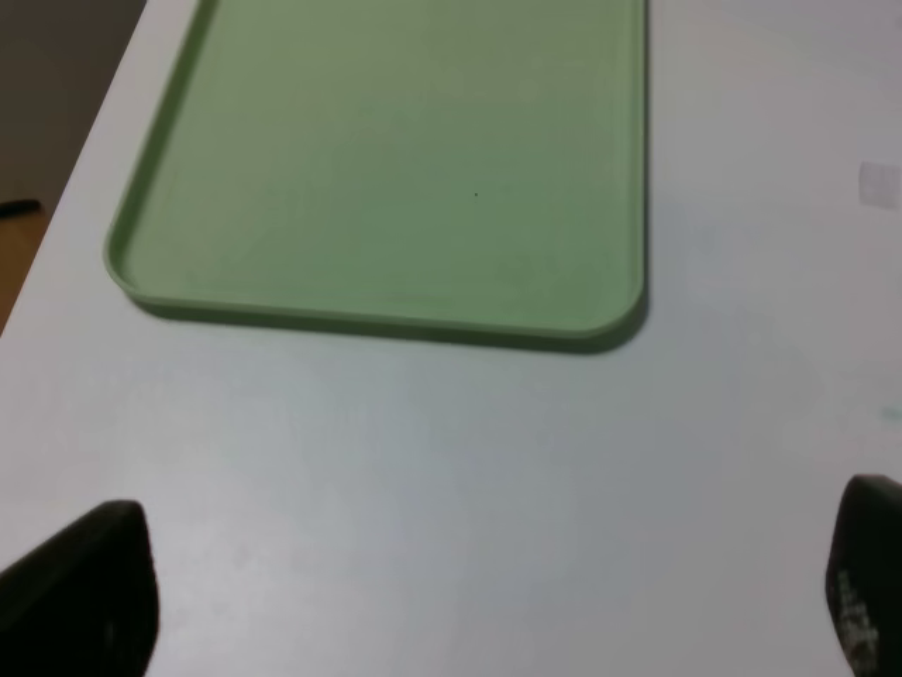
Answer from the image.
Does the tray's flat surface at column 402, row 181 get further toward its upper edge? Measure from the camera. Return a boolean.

True

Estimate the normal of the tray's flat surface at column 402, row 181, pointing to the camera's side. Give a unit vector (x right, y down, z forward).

x=-0.04, y=-0.50, z=-0.86

